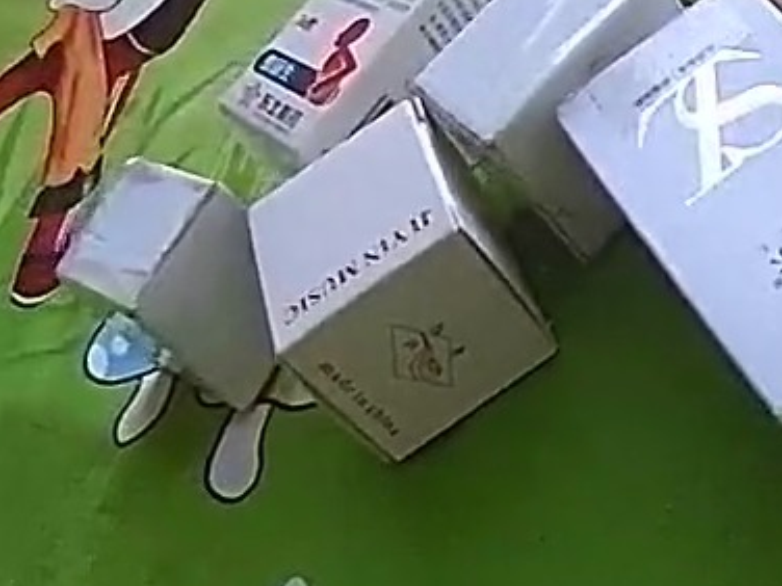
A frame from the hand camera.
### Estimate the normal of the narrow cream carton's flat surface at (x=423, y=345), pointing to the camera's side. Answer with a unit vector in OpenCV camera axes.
x=0.21, y=0.62, z=-0.76

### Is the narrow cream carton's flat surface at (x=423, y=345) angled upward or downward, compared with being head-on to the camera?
down

